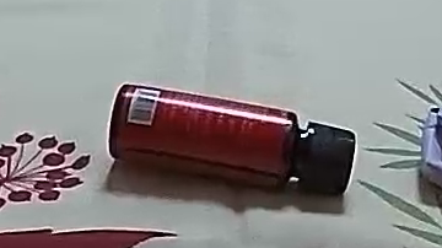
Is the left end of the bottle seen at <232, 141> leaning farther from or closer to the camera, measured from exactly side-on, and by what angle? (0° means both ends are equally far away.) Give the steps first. Ends: left <111, 119>; right <351, 167>
Axis, right to left (right, down, forward): x=-0.98, y=-0.19, z=0.04
Result: Farther by 1°
